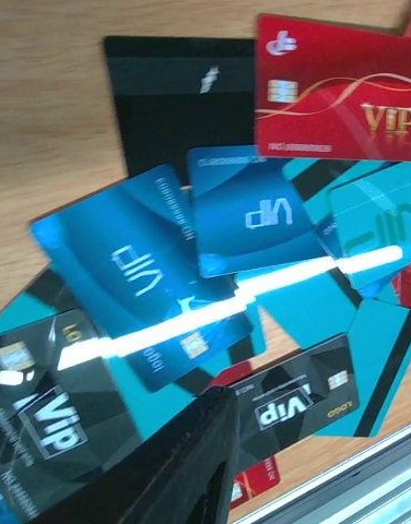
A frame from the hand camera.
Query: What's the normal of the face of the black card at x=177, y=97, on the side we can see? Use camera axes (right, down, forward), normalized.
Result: x=0.20, y=0.28, z=-0.94
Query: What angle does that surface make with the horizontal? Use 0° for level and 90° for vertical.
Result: 2 degrees
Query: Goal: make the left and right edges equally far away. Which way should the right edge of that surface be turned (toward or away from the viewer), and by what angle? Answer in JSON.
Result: {"turn": "toward", "degrees": 8}
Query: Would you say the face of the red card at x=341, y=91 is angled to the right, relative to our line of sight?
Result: Yep
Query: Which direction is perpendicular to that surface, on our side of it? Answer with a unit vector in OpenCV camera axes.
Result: x=0.14, y=0.26, z=-0.96
